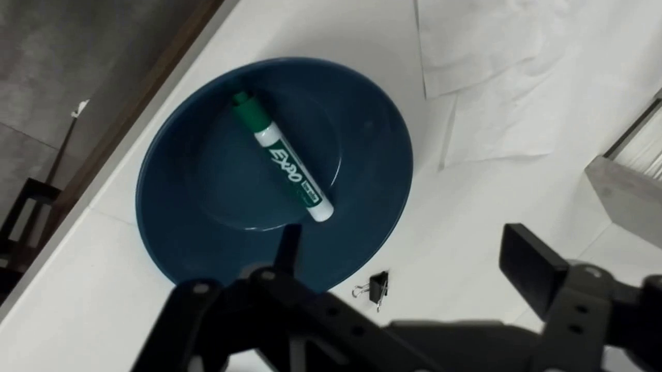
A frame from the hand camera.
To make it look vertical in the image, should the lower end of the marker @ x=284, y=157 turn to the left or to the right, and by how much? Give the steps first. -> Ends: lower x=328, y=218; upper x=238, y=92
Result: turn it 35 deg to the left
